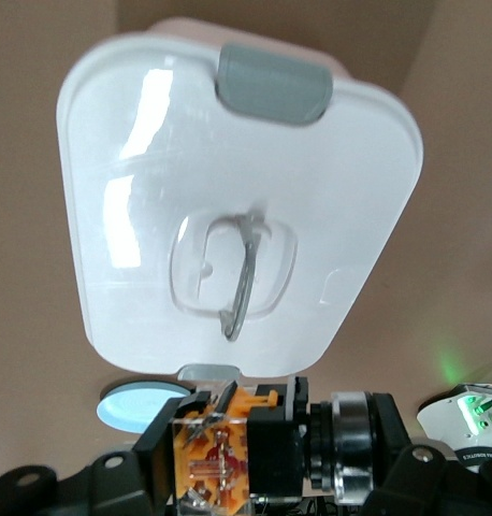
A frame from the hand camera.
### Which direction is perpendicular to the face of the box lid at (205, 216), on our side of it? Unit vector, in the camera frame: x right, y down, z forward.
(0.03, 0.71, -0.70)

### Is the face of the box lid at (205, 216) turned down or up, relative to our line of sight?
down

